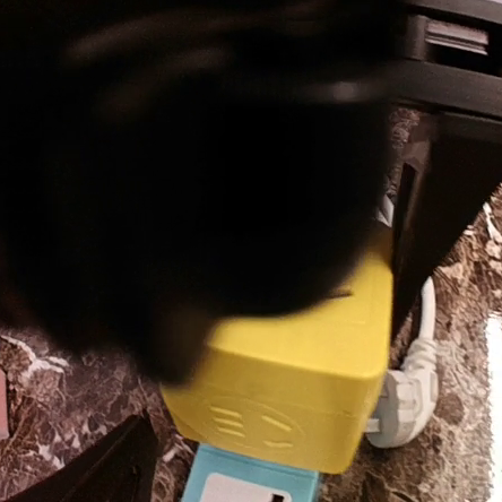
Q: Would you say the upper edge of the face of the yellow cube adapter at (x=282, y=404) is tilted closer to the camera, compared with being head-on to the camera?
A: yes
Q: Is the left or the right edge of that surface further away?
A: the left edge
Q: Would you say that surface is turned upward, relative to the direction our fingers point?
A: no
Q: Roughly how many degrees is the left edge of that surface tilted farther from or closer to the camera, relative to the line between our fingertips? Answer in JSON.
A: {"direction": "farther", "degrees": 11}
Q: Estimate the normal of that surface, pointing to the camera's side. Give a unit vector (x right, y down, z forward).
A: x=-0.31, y=0.60, z=-0.74
